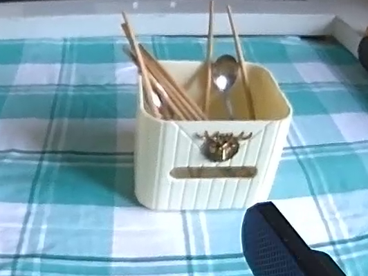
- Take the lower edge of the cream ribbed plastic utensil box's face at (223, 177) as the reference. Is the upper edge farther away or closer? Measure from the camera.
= closer
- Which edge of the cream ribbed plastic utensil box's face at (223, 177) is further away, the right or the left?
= the right edge
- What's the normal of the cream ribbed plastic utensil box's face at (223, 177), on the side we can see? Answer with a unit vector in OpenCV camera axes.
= [0.12, 0.62, -0.78]
